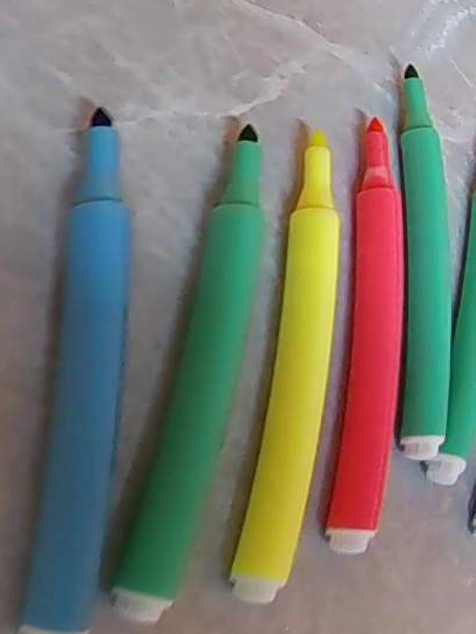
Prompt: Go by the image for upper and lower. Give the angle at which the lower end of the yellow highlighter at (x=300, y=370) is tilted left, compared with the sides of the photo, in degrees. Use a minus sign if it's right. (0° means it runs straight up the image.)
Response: 8

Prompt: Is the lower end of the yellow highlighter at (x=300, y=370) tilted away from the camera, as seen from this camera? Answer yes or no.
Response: no

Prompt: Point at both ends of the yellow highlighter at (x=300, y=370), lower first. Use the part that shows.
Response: (x=250, y=602) and (x=314, y=131)

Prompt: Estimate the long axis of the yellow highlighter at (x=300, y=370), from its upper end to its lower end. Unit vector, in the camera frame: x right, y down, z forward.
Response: [-0.11, 0.96, -0.26]

